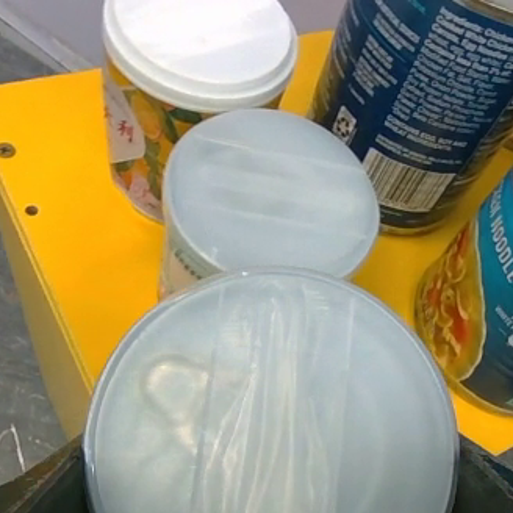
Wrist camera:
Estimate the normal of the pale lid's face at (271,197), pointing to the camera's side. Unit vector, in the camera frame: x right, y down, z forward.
x=0.17, y=-0.54, z=-0.83

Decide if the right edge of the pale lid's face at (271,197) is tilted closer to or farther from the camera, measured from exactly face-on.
farther

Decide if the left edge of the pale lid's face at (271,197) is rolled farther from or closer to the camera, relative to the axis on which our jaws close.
closer

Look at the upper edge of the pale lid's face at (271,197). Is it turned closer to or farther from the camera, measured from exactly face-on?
farther

